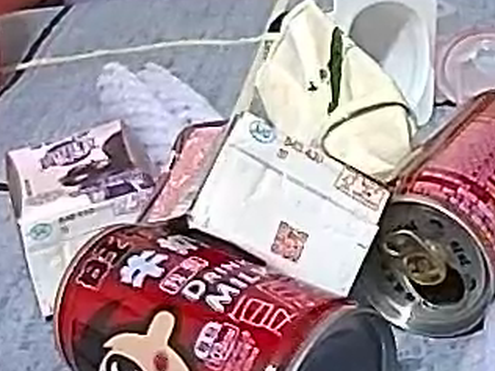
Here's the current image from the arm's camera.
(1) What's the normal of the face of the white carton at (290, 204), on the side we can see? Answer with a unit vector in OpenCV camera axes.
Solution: [0.35, -0.06, -0.93]
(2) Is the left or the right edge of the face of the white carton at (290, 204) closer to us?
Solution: The left edge.
